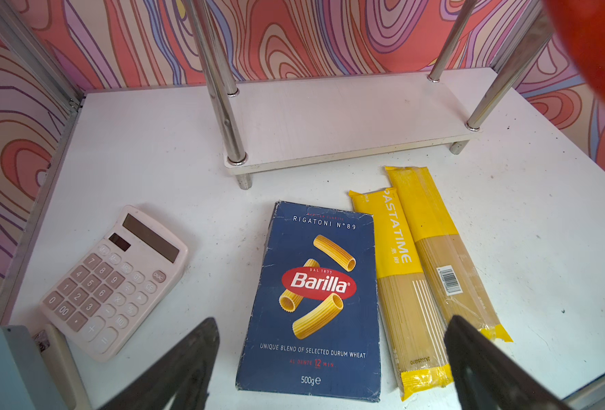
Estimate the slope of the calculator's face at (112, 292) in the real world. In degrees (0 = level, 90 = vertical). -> 9°
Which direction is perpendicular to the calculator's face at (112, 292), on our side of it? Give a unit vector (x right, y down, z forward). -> x=-0.05, y=-0.41, z=-0.91
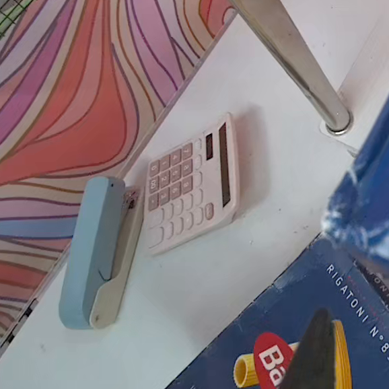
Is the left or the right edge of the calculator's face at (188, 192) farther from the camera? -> left
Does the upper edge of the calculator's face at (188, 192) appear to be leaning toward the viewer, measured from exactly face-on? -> no
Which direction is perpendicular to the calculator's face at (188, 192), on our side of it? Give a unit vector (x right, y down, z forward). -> x=-0.69, y=-0.27, z=-0.68
